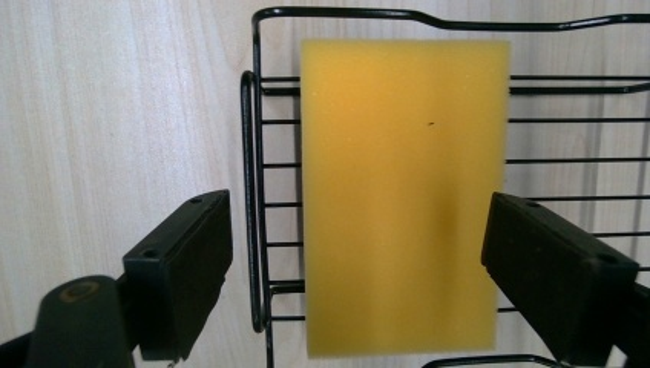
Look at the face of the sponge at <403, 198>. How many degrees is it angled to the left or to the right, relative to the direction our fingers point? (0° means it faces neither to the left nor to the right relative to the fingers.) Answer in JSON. {"direction": "right", "degrees": 2}
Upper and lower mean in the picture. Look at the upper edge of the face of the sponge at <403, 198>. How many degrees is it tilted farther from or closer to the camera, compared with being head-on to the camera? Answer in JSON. {"direction": "closer", "degrees": 11}
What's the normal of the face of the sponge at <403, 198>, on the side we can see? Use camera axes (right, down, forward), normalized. (0.04, 0.14, -0.99)
